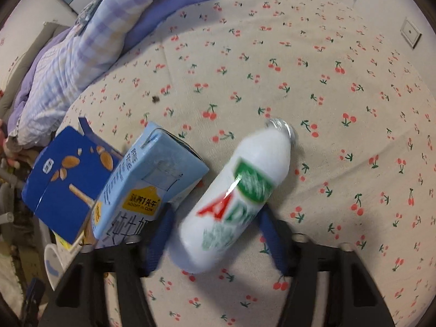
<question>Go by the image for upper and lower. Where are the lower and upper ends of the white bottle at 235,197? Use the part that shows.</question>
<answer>178,267 and 286,123</answer>
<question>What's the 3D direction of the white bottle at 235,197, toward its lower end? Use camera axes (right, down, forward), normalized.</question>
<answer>(-0.59, 0.80, -0.06)</answer>
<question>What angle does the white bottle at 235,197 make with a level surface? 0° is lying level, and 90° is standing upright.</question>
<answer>1°.</answer>
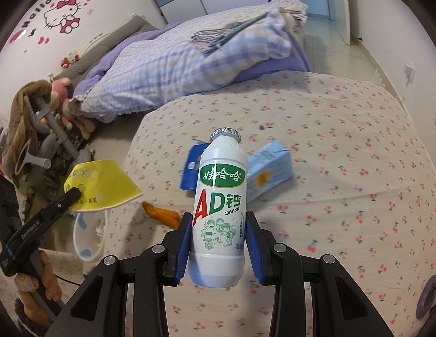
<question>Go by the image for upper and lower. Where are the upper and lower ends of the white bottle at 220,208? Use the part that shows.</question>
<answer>228,127 and 211,287</answer>
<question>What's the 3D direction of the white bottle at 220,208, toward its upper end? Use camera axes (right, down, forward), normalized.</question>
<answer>(0.11, -0.92, 0.38)</answer>
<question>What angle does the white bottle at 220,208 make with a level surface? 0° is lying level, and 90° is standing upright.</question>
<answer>7°.</answer>
